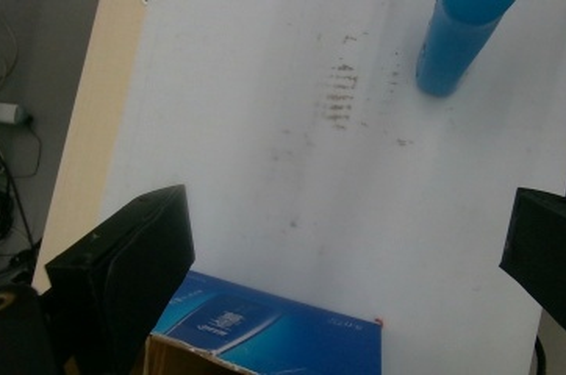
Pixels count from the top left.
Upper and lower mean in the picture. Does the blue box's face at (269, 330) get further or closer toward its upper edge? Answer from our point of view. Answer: Further
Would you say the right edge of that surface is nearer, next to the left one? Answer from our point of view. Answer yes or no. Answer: No
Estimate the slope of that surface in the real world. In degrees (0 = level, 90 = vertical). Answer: 90 degrees
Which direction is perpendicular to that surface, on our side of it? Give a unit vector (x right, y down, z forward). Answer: (0.23, -0.97, 0.01)
